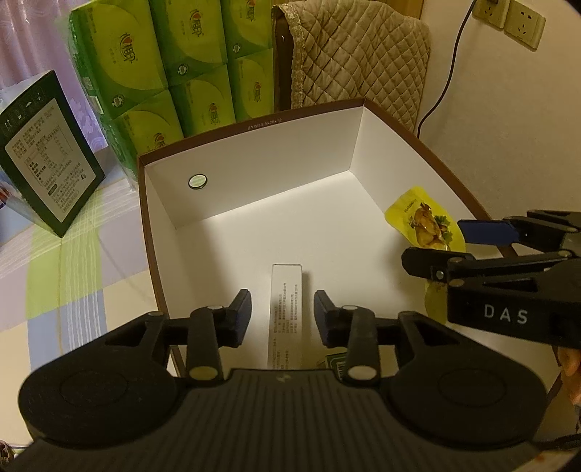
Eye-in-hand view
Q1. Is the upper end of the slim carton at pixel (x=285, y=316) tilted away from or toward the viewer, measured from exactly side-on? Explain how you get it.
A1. Ends: upper (x=286, y=264); lower (x=284, y=369)
Axis, lower to upper (right, down, forward): (0.01, -0.84, 0.54)
Result: Away.

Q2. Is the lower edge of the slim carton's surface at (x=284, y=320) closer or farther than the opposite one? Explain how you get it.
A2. Normal (right, down, forward): (0.06, -0.53, -0.84)
Result: Closer.

